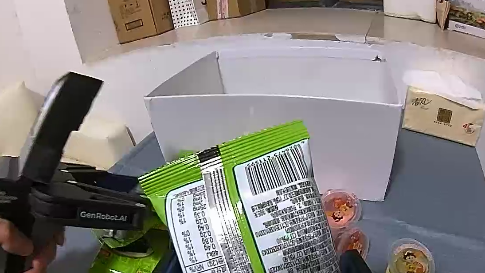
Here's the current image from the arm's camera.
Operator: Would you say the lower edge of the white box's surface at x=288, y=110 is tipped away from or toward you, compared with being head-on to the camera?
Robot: Away from me.
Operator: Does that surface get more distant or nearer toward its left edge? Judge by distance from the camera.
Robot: More distant.
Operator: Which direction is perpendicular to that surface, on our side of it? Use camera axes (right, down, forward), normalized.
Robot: (-0.36, 0.54, -0.76)
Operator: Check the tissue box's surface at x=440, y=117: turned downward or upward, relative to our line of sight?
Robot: Downward.
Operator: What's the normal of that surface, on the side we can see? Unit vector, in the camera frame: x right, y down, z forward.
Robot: (-0.54, 0.53, -0.66)
